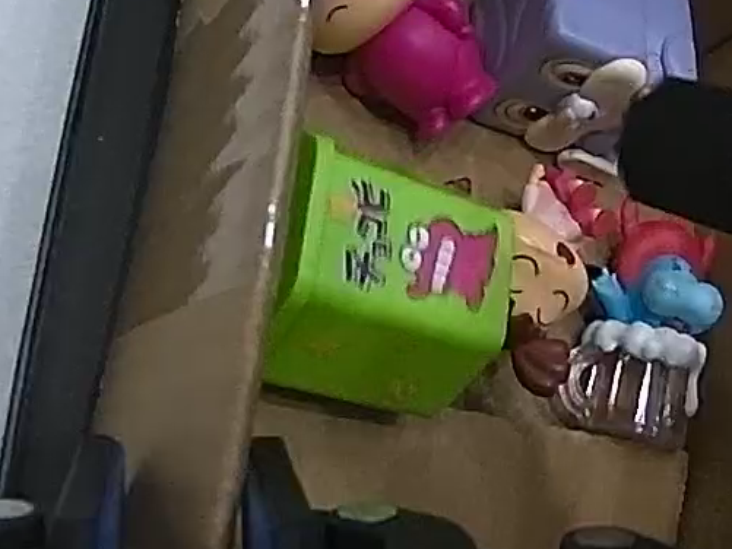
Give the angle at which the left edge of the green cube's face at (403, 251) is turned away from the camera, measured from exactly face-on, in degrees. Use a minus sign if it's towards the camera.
-34

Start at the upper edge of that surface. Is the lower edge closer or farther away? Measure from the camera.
Closer

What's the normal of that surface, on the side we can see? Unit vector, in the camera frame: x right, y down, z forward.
[0.52, -0.18, -0.84]

